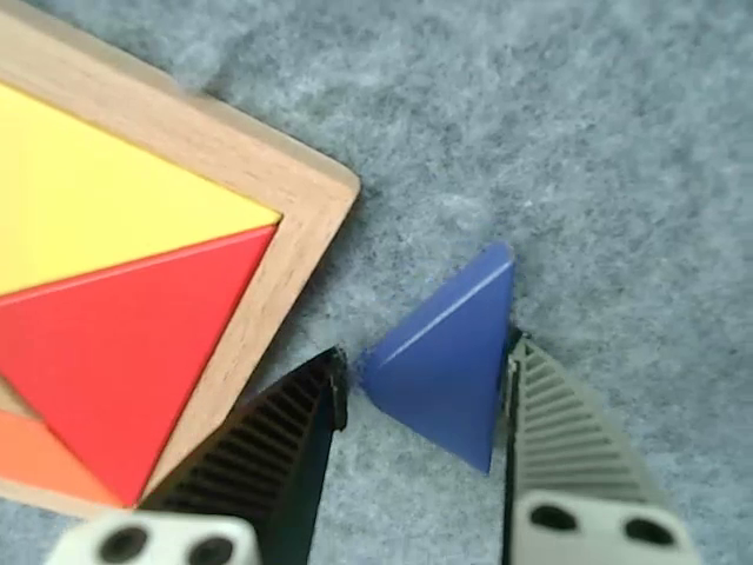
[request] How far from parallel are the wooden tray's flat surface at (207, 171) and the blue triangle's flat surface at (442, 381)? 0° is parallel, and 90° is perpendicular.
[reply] 1°
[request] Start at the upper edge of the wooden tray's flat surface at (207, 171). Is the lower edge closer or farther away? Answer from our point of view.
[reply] Farther away
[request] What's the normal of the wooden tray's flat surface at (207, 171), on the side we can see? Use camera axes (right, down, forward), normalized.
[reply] (0.02, 0.55, -0.84)
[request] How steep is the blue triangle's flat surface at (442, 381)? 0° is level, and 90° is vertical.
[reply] 2°
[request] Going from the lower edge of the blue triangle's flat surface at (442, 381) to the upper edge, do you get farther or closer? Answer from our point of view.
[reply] Closer
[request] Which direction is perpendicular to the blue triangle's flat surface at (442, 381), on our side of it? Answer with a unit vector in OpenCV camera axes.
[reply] (0.00, 0.54, -0.84)
